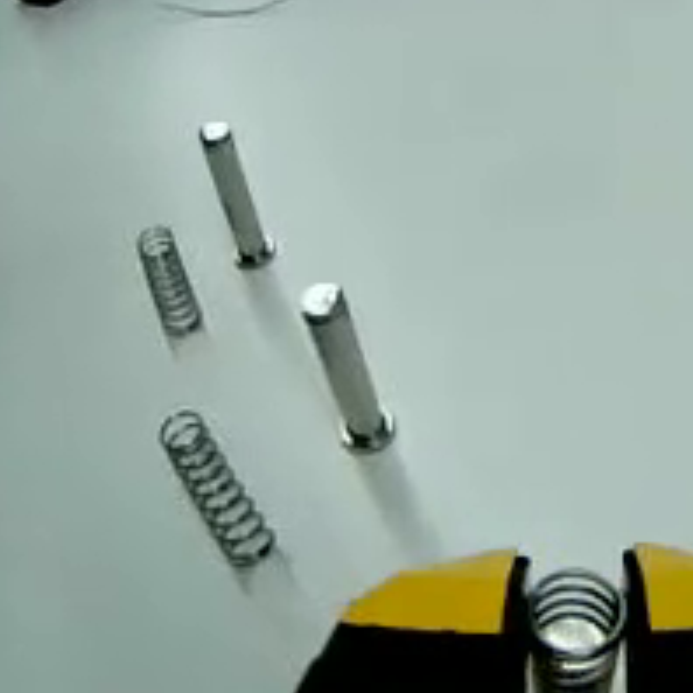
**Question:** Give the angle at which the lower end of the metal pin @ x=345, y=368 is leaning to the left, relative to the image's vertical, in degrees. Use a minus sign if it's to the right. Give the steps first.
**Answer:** Ends: lower x=377, y=450; upper x=317, y=285
Result: -20

